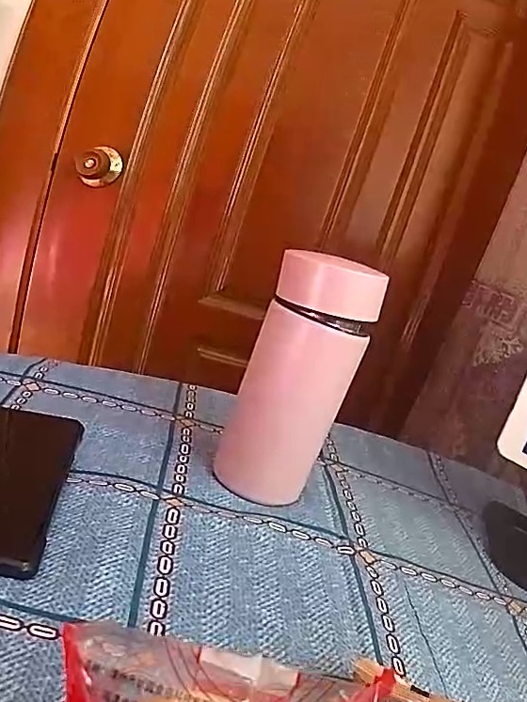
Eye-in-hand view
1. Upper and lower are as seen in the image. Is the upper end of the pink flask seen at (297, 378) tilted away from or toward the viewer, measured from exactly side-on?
toward
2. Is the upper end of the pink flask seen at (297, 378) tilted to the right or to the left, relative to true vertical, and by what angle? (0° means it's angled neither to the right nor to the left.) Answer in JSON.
{"direction": "right", "degrees": 1}
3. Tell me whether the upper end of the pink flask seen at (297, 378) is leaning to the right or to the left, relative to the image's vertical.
right
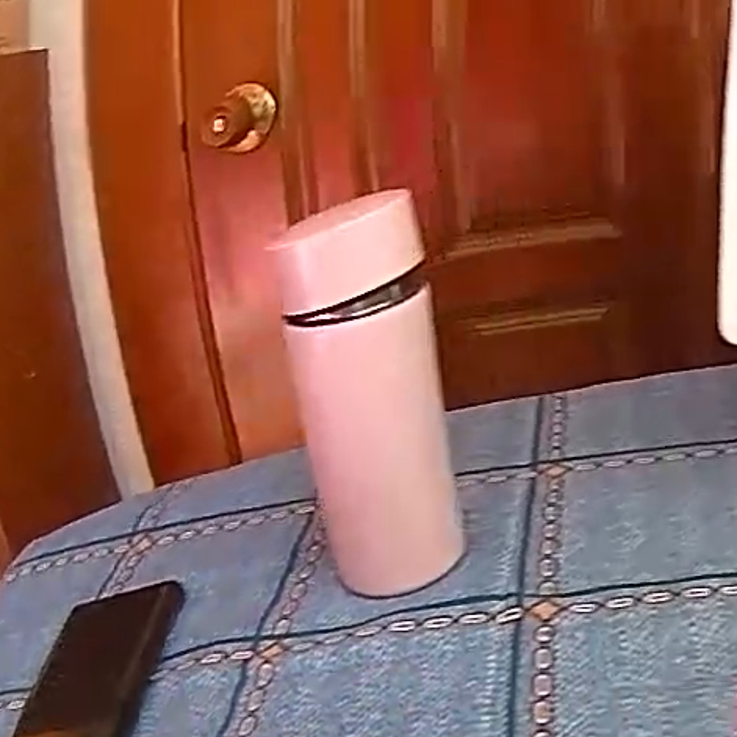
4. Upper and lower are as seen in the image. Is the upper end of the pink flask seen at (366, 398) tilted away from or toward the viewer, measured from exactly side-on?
toward
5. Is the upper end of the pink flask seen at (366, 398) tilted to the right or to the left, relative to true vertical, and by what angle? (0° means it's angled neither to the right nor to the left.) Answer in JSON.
{"direction": "right", "degrees": 2}
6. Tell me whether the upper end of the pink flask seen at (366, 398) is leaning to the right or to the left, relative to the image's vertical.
left
